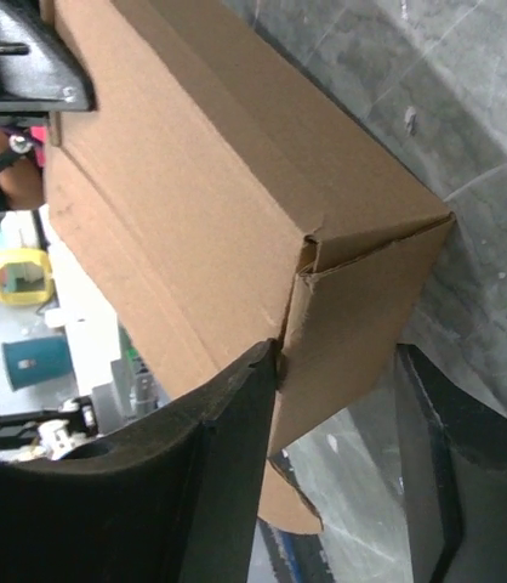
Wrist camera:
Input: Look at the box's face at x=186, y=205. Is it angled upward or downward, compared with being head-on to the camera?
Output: Downward.
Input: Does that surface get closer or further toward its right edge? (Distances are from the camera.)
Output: Closer.
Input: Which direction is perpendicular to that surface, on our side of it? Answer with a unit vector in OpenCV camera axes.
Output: x=-0.84, y=0.27, z=-0.48
